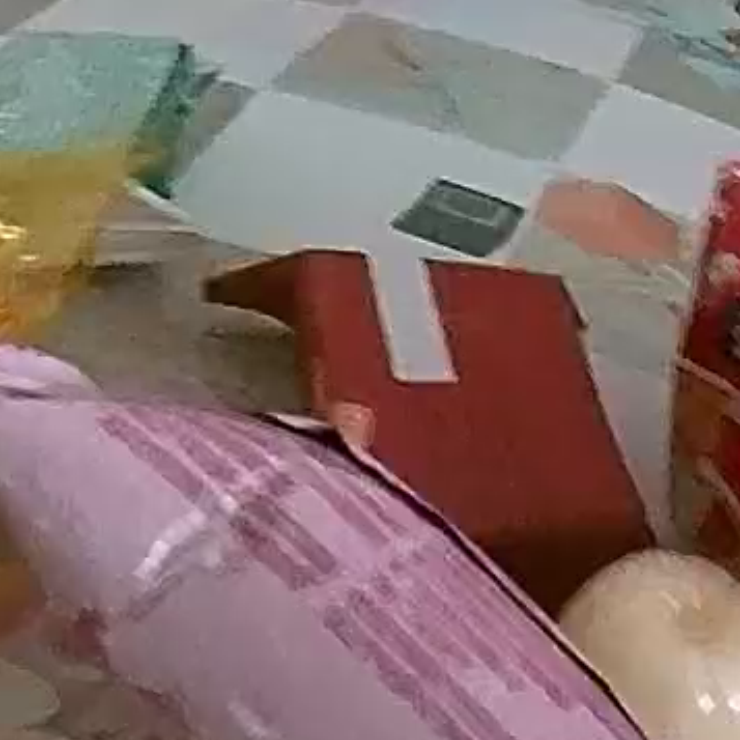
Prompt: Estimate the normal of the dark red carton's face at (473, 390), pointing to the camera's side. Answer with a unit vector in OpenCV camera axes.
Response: (0.15, -0.72, -0.68)

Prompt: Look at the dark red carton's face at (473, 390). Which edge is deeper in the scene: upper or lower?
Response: upper

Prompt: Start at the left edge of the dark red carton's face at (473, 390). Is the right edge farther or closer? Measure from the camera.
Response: farther

